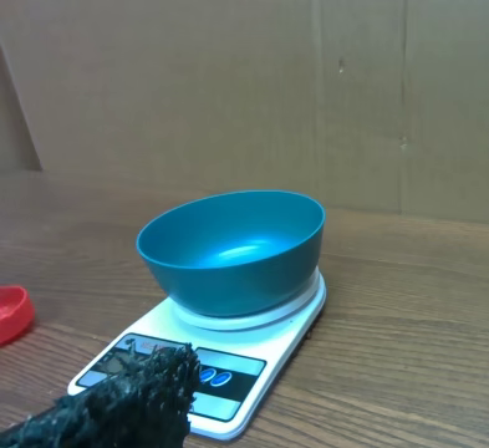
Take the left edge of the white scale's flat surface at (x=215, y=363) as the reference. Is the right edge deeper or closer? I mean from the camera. Closer.
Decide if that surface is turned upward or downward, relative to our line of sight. Upward.
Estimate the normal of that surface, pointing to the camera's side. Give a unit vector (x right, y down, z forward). (-0.19, -0.86, -0.47)
